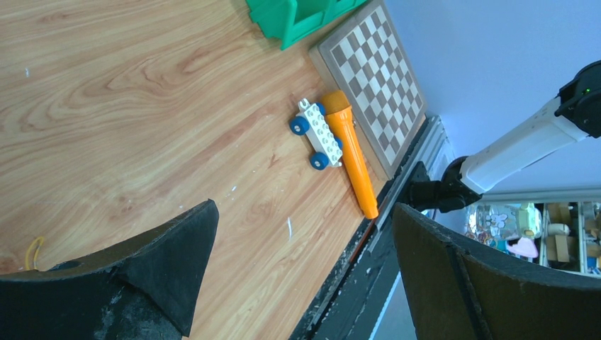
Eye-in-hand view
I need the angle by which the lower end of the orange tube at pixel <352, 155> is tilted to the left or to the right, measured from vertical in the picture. right by 19 deg
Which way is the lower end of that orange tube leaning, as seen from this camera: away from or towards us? away
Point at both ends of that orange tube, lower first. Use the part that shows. <373, 218> and <331, 92>
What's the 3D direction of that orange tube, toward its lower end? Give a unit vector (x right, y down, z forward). [0.36, 0.87, 0.33]
